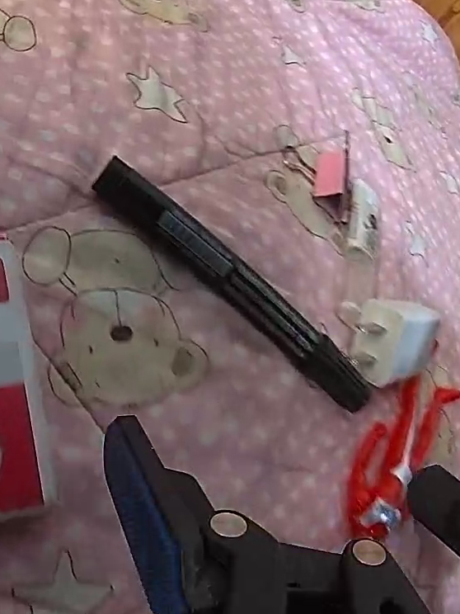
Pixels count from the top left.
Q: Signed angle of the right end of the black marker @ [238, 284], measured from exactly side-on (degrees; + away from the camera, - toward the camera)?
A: 23
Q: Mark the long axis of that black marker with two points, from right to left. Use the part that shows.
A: [364, 405] and [101, 172]
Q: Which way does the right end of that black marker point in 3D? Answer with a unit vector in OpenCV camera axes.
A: (0.72, 0.59, 0.36)
